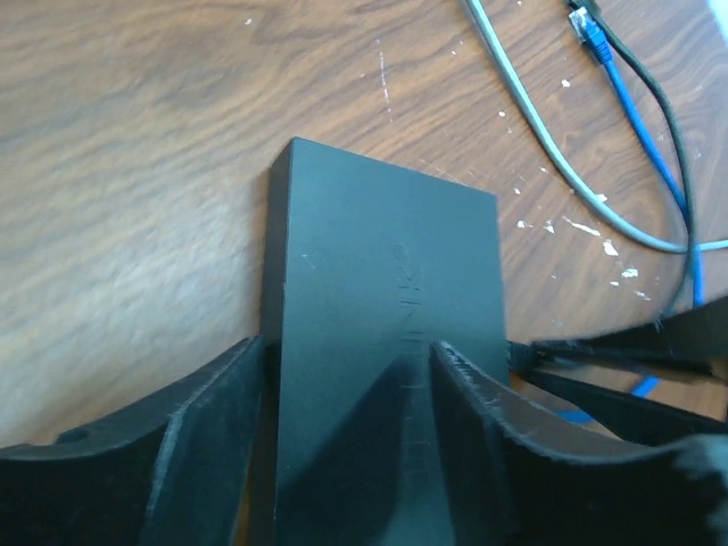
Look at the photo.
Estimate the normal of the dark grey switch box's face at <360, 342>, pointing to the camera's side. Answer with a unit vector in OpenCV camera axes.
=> x=0.51, y=-0.23, z=-0.83
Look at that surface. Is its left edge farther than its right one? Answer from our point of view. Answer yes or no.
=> no
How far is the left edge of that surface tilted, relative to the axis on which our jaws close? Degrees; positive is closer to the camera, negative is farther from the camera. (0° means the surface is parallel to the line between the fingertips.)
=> 31
